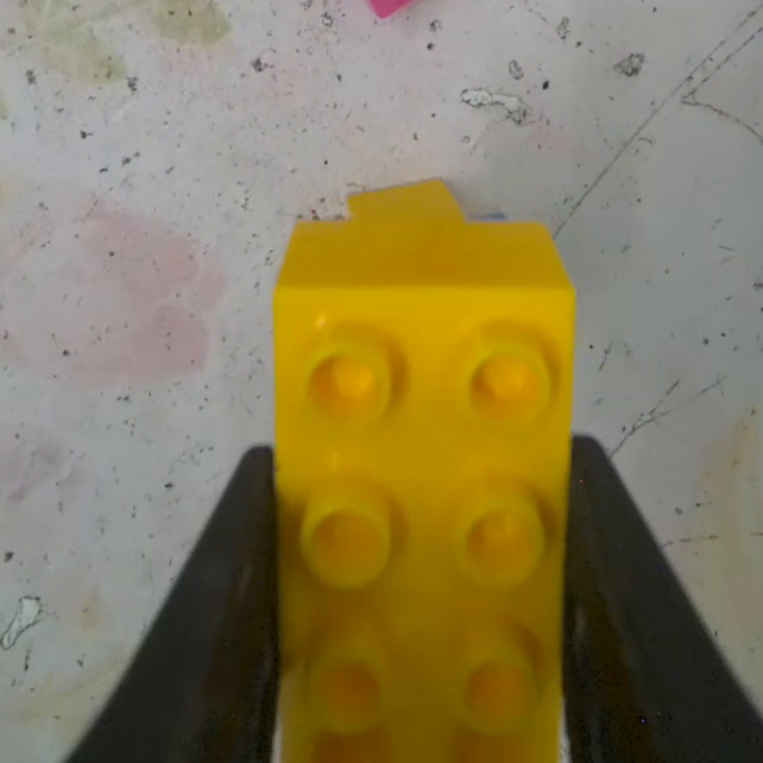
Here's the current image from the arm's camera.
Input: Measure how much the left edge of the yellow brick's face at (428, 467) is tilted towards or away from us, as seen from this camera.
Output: 5 degrees towards.
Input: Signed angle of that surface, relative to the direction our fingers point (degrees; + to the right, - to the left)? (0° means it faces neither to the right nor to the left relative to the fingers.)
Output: 3
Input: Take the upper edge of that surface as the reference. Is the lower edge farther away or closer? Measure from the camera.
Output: Farther away.
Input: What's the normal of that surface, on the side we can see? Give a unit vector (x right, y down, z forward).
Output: [0.02, 0.40, -0.91]
